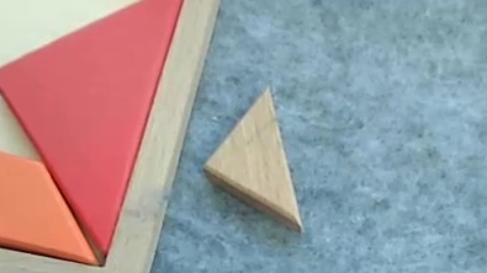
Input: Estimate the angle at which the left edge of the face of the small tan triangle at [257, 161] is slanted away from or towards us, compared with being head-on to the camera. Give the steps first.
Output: Normal (right, down, forward): (-0.05, -0.50, -0.87)
Result: 2 deg away
